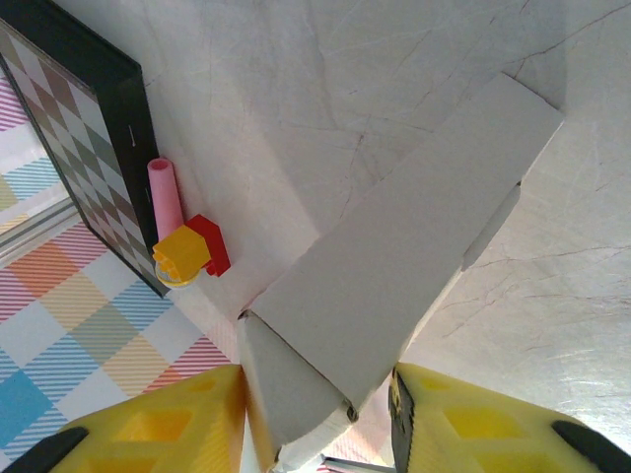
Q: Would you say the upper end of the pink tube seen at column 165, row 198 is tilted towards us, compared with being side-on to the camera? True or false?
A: True
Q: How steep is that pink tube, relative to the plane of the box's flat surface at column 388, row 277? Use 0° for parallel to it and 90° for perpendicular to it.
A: 74 deg
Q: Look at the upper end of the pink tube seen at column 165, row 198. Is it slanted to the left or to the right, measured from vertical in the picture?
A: To the left
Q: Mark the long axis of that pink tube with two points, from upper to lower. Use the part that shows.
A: column 158, row 158 and column 172, row 238
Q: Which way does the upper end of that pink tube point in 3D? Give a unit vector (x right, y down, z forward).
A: x=0.14, y=-0.71, z=-0.69
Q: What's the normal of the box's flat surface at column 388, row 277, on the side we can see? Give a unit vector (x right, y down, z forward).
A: x=0.12, y=-0.49, z=-0.86
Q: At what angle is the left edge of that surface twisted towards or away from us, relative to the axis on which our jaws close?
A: Towards us by 8 deg
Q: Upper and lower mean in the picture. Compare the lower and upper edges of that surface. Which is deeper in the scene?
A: The upper edge
